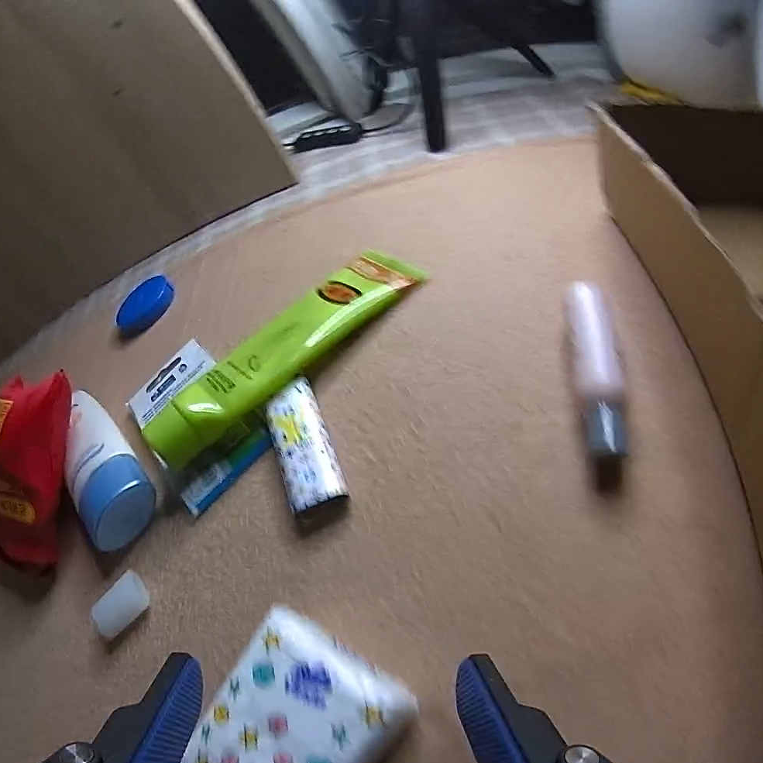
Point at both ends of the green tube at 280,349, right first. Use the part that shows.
411,255 and 157,455
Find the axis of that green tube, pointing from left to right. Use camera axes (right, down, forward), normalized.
x=0.70, y=-0.60, z=0.38
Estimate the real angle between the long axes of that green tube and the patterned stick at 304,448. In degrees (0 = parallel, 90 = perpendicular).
64°
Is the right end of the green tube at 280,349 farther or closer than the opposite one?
farther
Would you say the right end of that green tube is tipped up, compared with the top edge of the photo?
yes
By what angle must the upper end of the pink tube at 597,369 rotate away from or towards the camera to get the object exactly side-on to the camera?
turn it towards the camera by 32°
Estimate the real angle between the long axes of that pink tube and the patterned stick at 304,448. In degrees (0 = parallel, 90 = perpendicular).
26°
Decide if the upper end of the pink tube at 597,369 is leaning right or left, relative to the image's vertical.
left
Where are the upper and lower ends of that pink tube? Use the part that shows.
579,281 and 609,458
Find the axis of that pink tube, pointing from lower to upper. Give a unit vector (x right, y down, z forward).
x=0.05, y=-0.87, z=0.49
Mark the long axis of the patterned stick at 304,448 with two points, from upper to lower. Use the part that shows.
284,381 and 324,514
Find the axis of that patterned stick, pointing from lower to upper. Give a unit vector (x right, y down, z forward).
x=-0.31, y=-0.67, z=0.67
